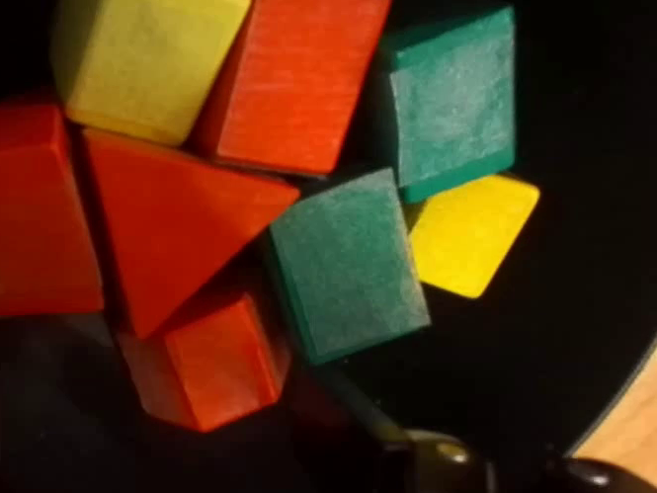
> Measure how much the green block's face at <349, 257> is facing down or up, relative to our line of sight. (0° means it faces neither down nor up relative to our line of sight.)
Down by 22°
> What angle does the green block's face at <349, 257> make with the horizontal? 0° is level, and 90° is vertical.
12°
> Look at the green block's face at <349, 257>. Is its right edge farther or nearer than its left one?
Farther
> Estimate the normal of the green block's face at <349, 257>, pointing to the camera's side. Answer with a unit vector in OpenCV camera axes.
[0.25, 0.34, -0.90]
